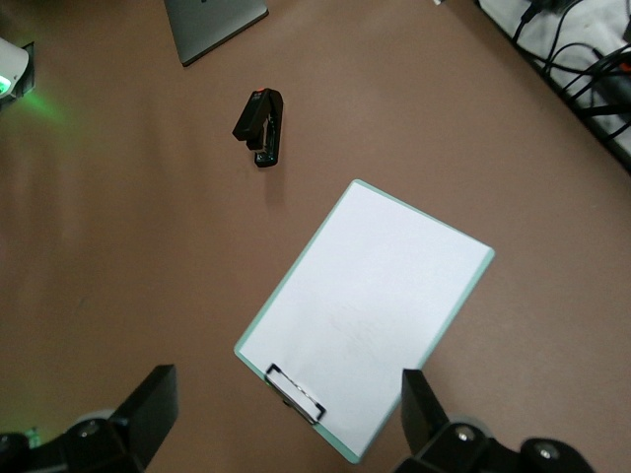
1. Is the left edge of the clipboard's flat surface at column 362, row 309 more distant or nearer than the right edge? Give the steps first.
Normal (right, down, forward): (-0.34, -0.35, -0.88)
Result: More distant.
